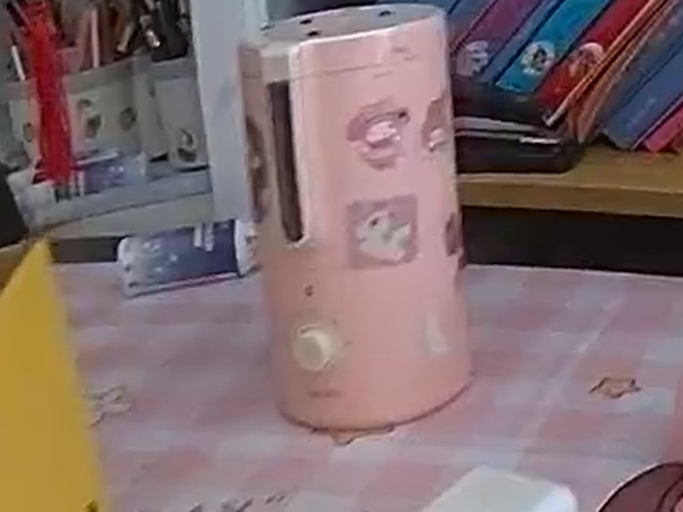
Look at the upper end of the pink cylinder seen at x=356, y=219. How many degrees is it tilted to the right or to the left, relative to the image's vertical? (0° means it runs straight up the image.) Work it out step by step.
Ends: upper x=345, y=10; lower x=376, y=429
Result: left by 4 deg
